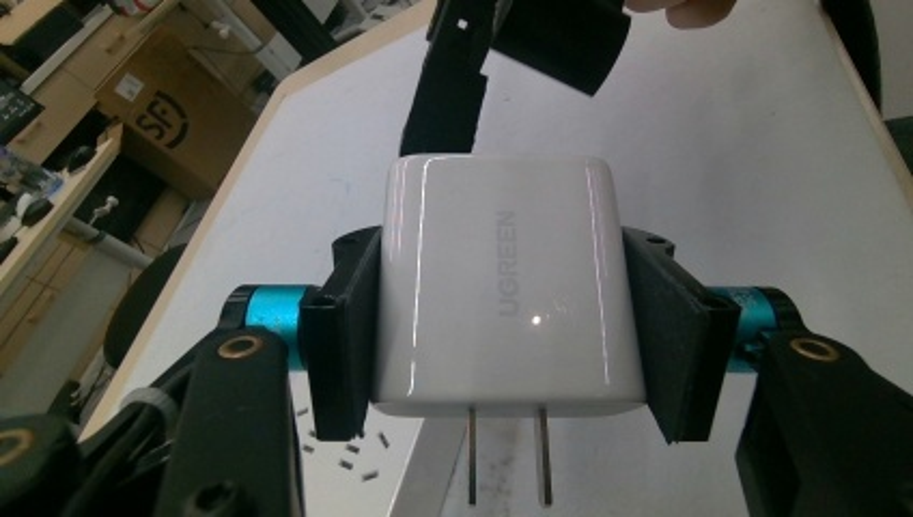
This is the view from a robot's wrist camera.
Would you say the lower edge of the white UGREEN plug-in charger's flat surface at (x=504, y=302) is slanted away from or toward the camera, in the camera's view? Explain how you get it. Normal (right, down, forward): x=0.00, y=-0.30, z=-0.95
Result: toward
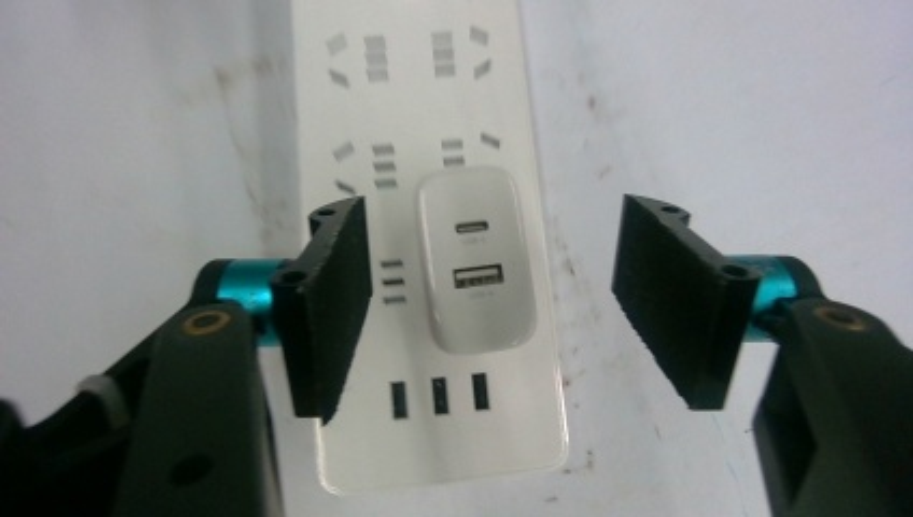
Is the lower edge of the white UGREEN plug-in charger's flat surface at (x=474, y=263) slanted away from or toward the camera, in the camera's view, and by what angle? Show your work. Normal (right, down, forward): x=0.04, y=-0.13, z=-0.99
Result: toward by 7 degrees
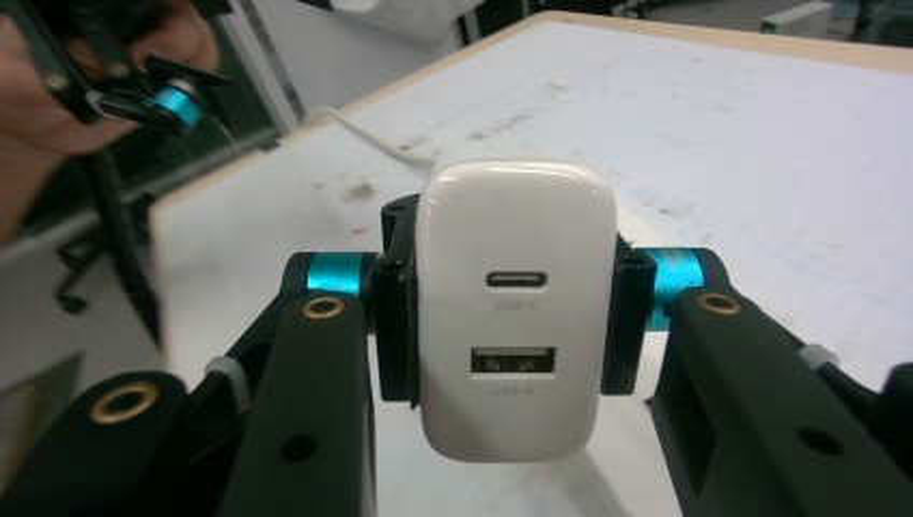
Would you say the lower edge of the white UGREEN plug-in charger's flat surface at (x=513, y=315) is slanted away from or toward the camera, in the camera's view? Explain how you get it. Normal (right, down, forward): x=-0.04, y=0.25, z=-0.97
Result: away
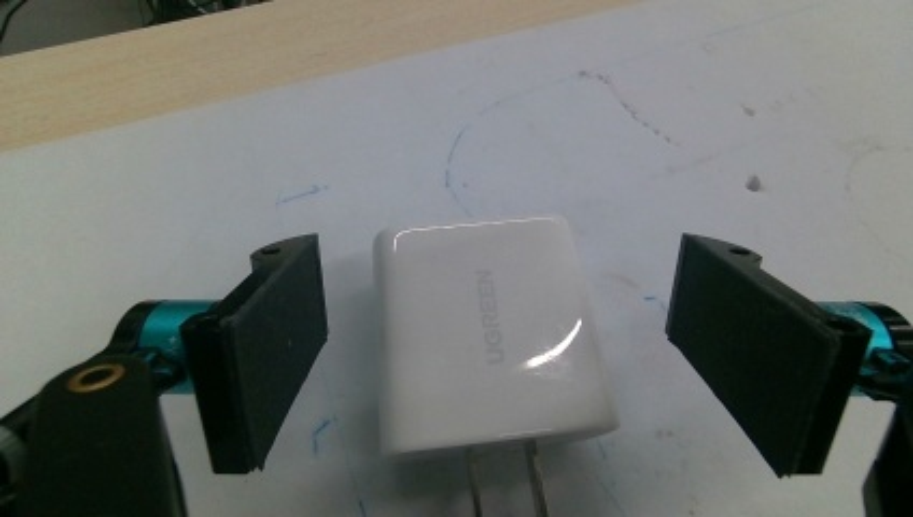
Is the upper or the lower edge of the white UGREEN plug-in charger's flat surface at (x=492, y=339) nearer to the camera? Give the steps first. Normal (right, down, forward): x=0.05, y=-0.46, z=-0.89
Result: lower
